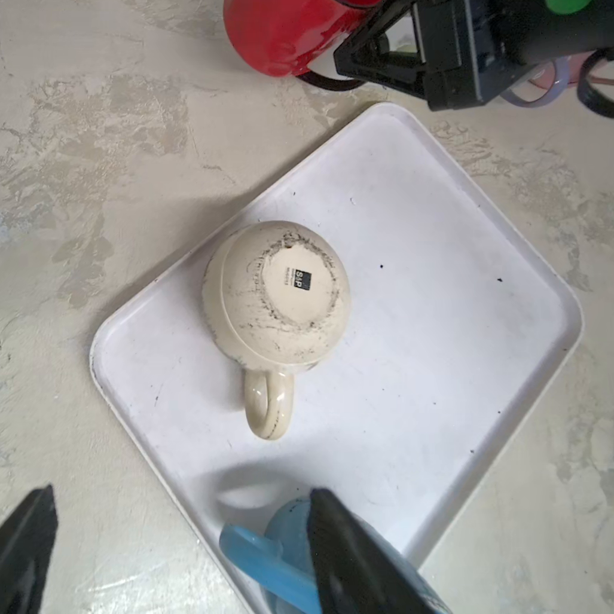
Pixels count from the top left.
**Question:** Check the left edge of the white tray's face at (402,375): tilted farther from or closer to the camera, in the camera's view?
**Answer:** Closer

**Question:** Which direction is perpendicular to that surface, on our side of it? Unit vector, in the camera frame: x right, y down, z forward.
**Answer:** (0.42, -0.17, -0.89)

